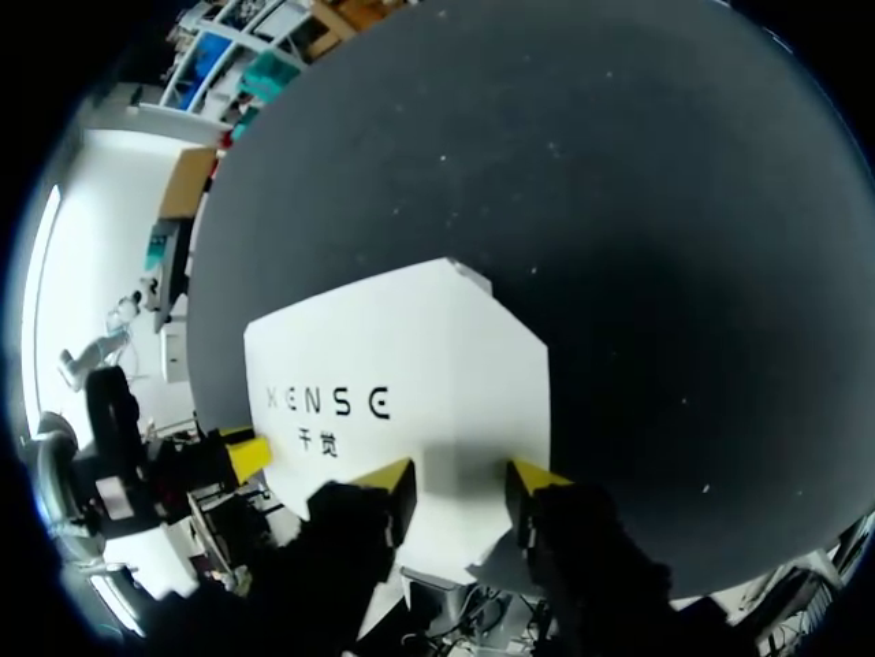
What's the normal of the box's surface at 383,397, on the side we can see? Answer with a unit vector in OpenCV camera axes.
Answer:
[-0.46, -0.05, -0.88]
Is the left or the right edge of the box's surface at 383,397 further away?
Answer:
left
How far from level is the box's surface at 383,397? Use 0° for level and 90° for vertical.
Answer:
1°
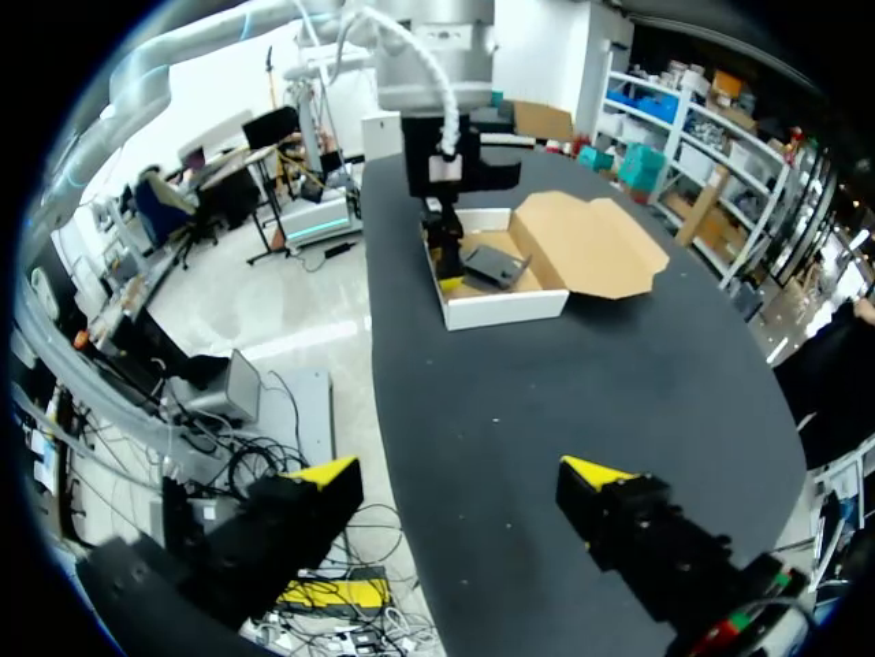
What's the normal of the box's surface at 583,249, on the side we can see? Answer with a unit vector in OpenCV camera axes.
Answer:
[-0.17, -0.59, -0.79]
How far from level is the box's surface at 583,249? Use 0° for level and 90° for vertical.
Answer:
8°
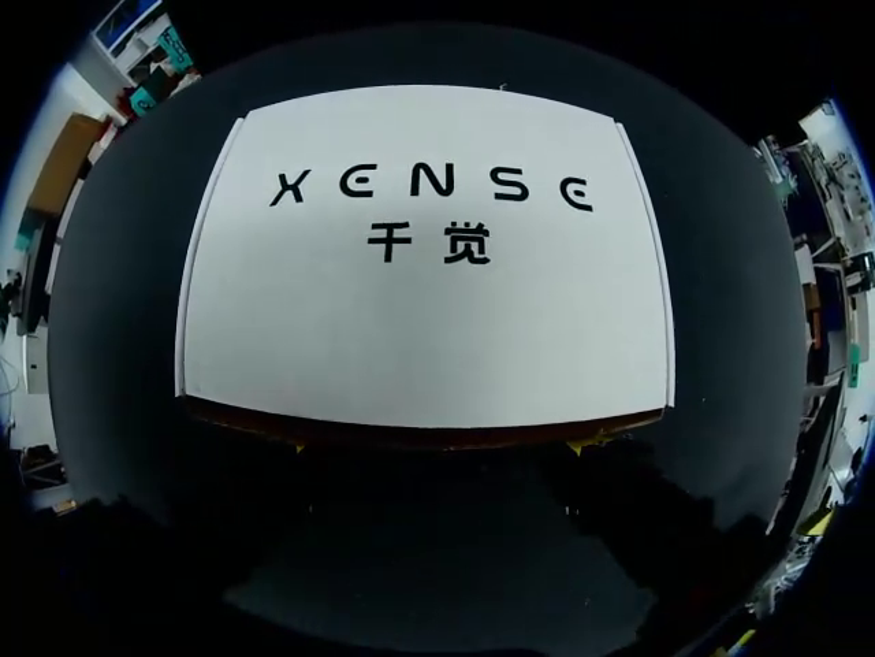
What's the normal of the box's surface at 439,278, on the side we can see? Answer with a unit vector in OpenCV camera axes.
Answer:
[0.05, -0.11, -0.99]
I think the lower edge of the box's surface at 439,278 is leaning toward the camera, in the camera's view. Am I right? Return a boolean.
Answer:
true
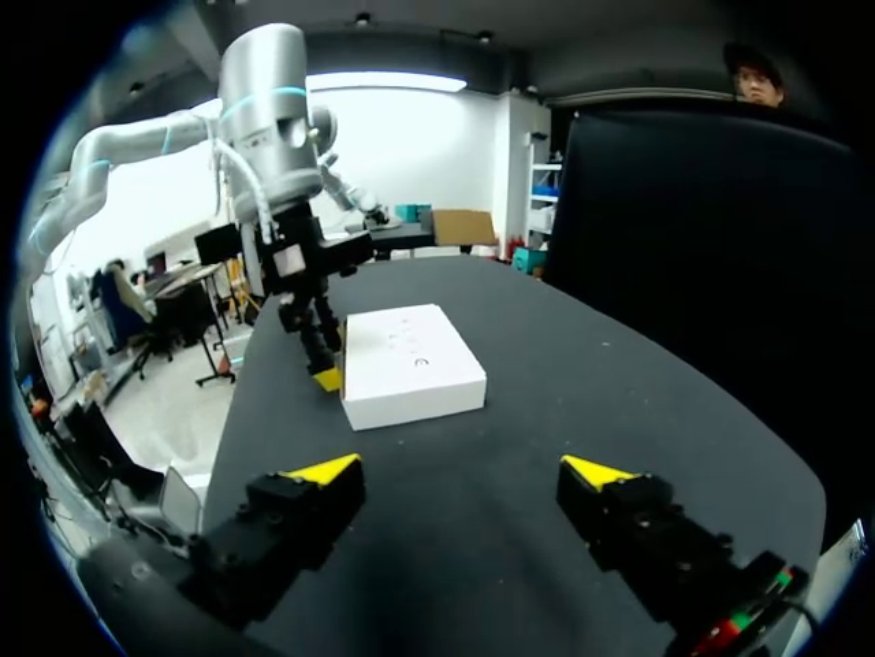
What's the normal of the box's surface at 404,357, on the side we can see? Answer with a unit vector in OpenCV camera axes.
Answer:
[-0.02, -0.88, -0.47]
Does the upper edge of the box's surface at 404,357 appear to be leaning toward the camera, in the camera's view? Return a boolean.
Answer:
false
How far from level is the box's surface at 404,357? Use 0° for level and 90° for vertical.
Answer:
2°
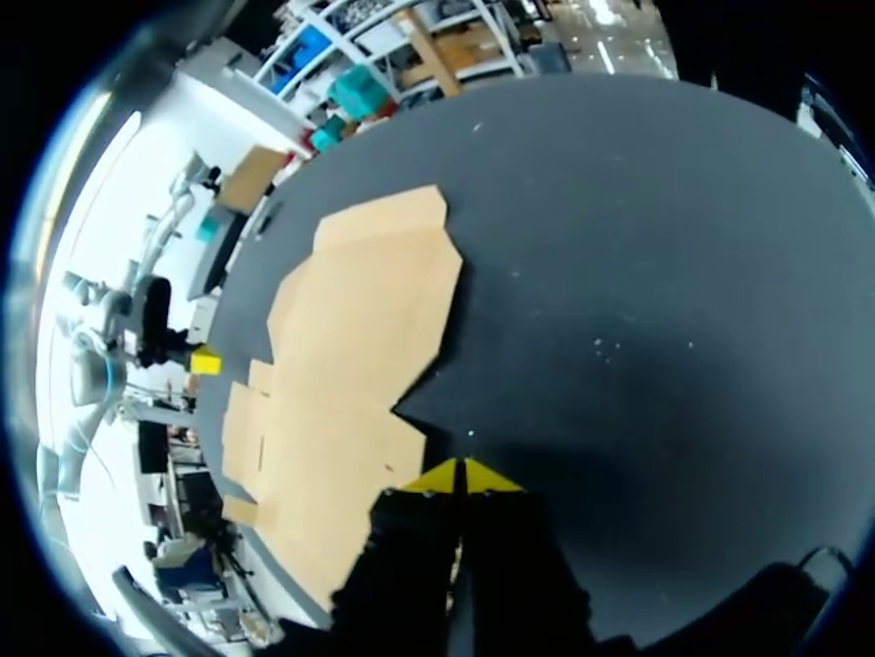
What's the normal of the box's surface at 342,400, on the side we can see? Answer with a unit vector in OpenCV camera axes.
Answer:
[-0.52, -0.30, -0.80]
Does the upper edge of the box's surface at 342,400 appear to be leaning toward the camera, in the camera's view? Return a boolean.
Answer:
false
